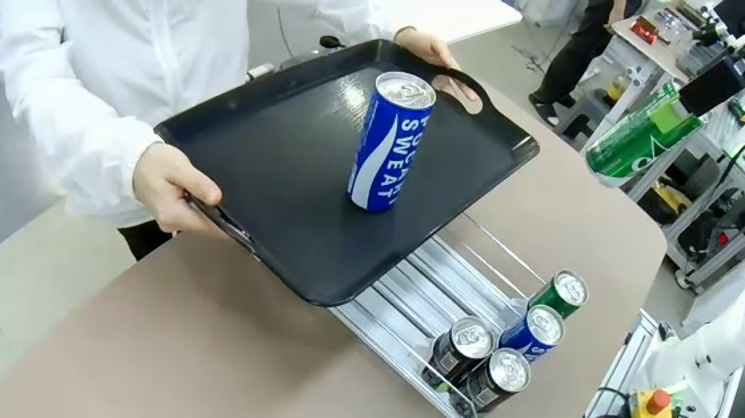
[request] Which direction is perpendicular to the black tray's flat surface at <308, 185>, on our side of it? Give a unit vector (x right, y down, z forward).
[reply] [0.21, -0.62, -0.76]
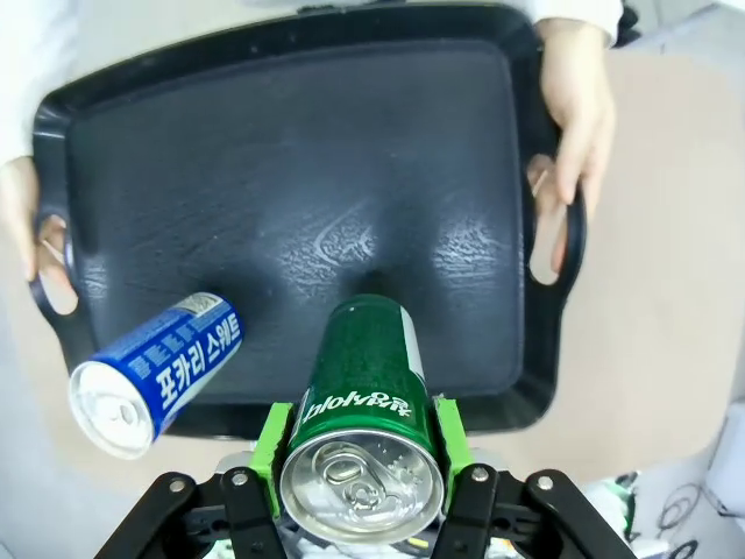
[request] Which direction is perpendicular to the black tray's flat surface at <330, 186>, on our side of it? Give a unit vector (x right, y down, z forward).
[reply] [-0.03, 0.21, -0.98]
